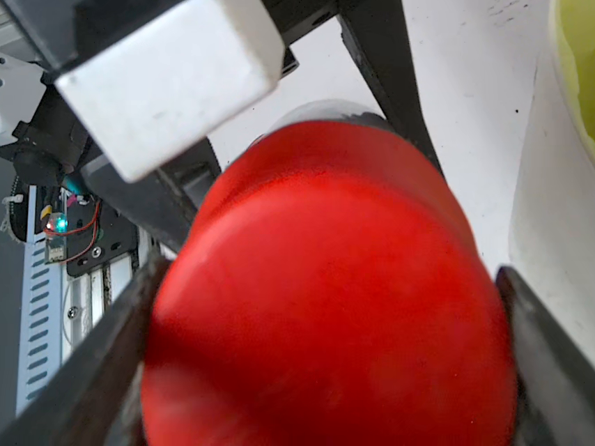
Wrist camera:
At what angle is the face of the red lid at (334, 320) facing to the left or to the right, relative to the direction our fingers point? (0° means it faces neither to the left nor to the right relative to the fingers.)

1° right

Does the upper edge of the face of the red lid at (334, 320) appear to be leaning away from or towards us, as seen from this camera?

Towards

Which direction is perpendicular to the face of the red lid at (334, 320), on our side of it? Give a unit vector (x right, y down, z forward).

x=-0.06, y=0.35, z=-0.93

